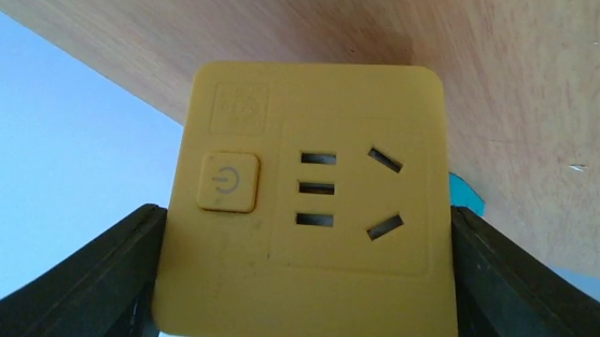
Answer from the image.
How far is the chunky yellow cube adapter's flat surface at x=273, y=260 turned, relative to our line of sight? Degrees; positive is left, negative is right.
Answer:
8
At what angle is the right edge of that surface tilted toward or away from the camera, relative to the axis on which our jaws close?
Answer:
toward by 4°
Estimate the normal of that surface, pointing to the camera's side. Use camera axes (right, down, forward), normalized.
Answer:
(-0.08, -0.21, -0.98)
